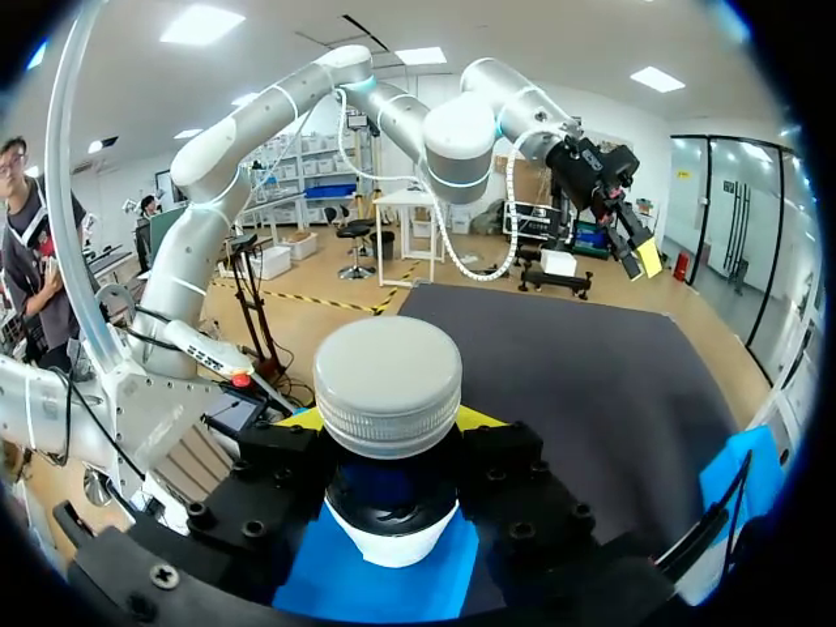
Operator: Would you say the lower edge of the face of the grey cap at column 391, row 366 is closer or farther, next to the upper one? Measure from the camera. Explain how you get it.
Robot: Normal (right, down, forward): (0.06, -0.76, -0.64)
Result: Closer.
